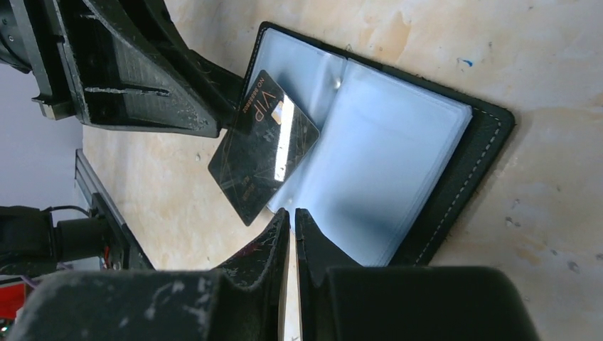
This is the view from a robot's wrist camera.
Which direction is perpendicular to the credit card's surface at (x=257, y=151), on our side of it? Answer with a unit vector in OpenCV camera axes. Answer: (-0.65, 0.12, -0.75)
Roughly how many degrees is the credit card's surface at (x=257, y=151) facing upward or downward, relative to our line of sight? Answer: 7° down
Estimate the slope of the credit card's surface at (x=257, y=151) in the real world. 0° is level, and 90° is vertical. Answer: 6°
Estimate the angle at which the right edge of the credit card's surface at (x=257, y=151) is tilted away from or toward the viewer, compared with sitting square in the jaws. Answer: 41° toward
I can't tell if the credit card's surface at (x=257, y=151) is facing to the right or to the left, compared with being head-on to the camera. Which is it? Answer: Left
